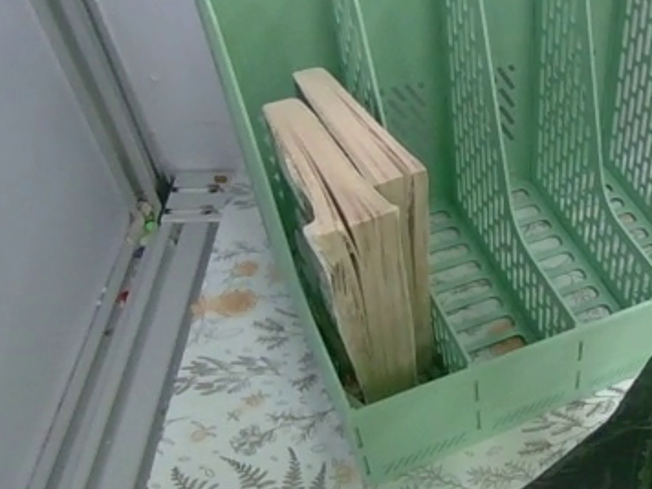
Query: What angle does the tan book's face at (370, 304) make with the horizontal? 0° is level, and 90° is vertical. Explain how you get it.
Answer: Normal (right, down, forward): [0.31, 0.62, -0.72]
Up: [-0.15, -0.70, -0.69]
Result: 89°
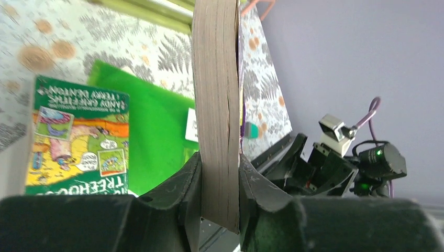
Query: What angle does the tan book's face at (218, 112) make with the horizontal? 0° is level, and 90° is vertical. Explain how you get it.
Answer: Normal (right, down, forward): [-0.25, 0.13, -0.96]
Up: [0.72, -0.16, -0.67]
Result: 64°
